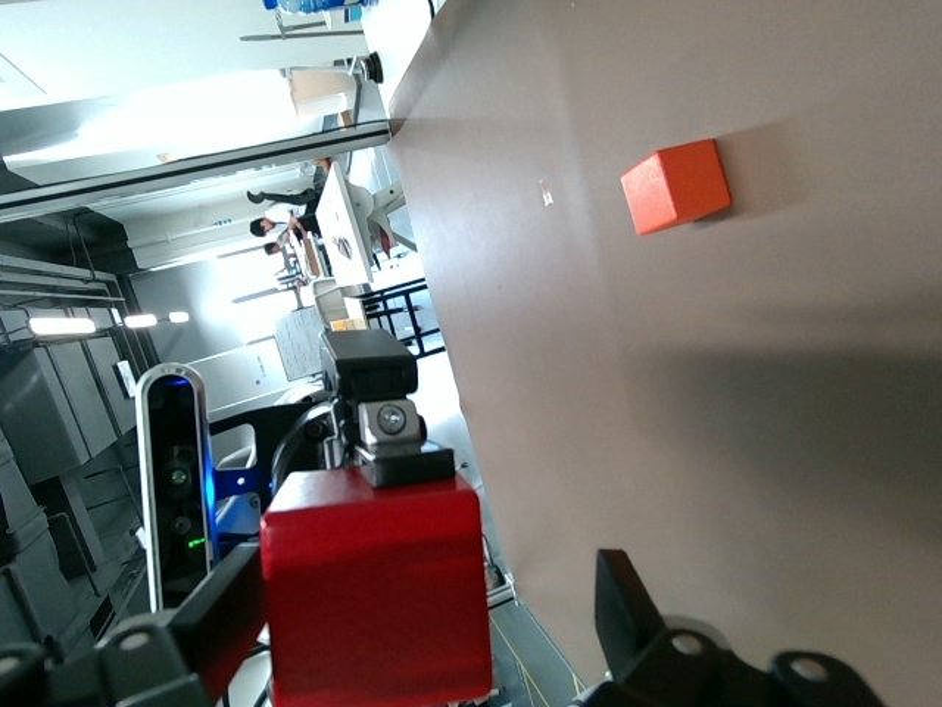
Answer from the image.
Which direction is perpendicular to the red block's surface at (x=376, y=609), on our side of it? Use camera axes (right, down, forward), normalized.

x=0.16, y=-0.02, z=-0.99

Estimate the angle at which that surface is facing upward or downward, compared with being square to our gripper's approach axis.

7 degrees upward

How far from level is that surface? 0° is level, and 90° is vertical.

84 degrees

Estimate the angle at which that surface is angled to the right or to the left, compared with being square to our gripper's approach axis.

9 degrees to the right

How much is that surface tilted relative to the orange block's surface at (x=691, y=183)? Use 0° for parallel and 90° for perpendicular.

6 degrees

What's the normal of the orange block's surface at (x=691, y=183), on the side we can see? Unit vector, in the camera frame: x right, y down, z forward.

x=0.25, y=0.02, z=-0.97

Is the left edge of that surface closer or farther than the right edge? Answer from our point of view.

Closer

